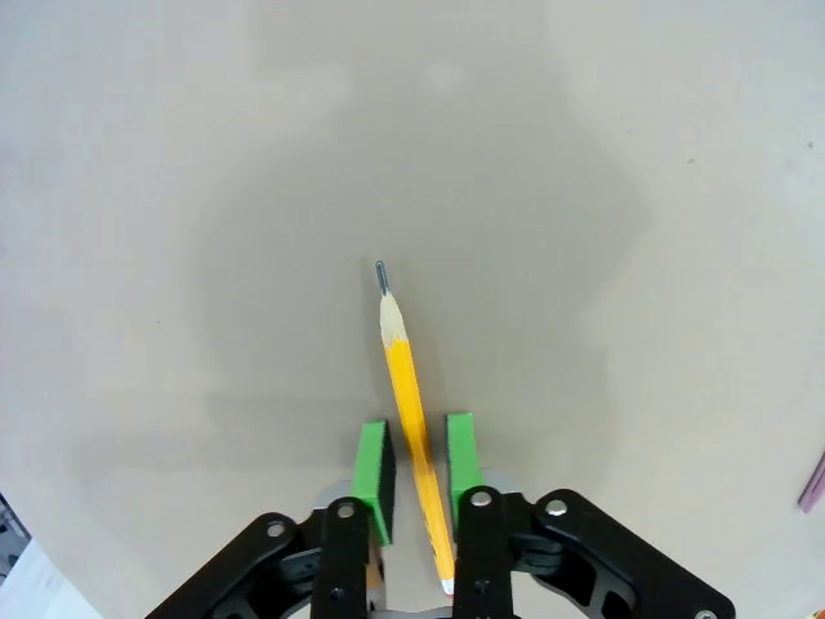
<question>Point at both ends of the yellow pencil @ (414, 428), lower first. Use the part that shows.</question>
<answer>(452, 594) and (378, 261)</answer>
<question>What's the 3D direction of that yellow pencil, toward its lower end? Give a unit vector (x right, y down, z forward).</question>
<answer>[0.18, 0.91, 0.37]</answer>
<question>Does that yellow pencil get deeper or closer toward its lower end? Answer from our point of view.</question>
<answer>Deeper.</answer>
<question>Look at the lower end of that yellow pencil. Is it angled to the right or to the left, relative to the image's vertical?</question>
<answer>To the right.</answer>
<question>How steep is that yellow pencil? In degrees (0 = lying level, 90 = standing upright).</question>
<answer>1°.</answer>
